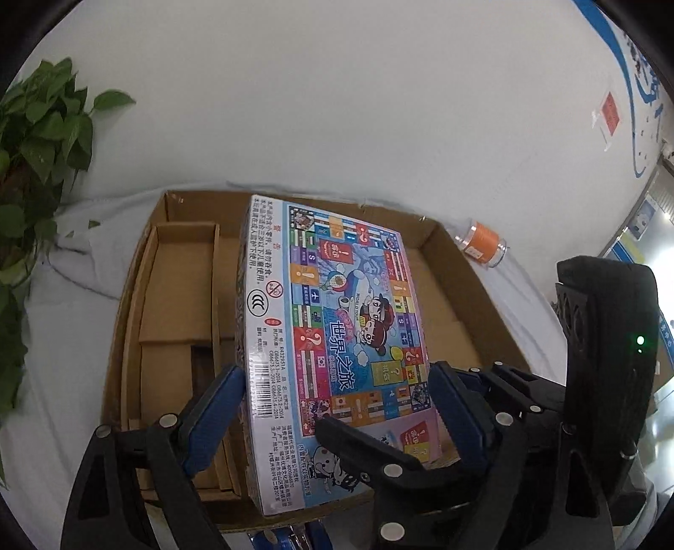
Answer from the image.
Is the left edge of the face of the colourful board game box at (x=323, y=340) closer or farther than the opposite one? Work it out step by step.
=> Normal (right, down, forward): x=0.47, y=-0.41, z=-0.78
Result: closer
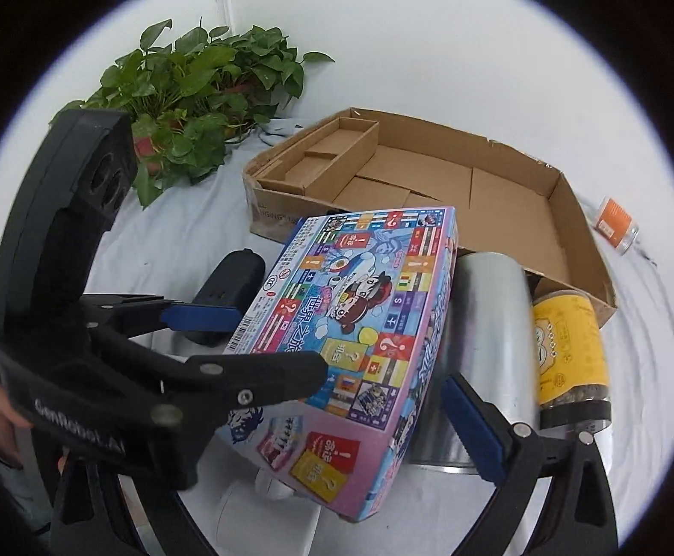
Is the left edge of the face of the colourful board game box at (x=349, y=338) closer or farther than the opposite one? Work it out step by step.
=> Normal (right, down, forward): x=-0.35, y=-0.65, z=-0.68
Result: farther
